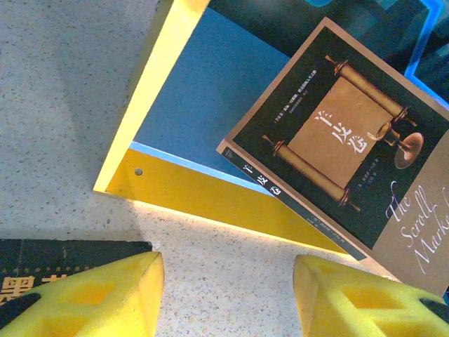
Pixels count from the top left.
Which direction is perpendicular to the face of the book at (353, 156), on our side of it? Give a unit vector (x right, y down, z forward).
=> x=0.16, y=-0.13, z=-0.98
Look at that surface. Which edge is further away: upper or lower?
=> The upper edge.
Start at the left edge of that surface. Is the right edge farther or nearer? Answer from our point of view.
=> Farther.
